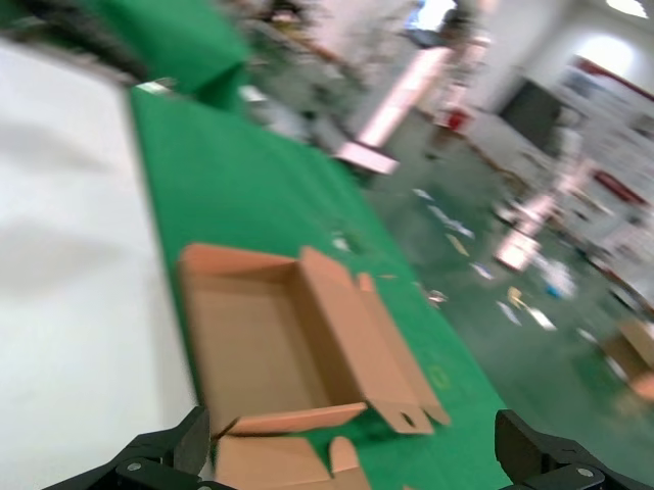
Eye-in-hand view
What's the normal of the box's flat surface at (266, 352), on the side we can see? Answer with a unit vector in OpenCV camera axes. (0.54, -0.69, -0.47)
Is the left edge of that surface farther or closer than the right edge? Closer
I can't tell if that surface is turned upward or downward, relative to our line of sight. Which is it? Upward
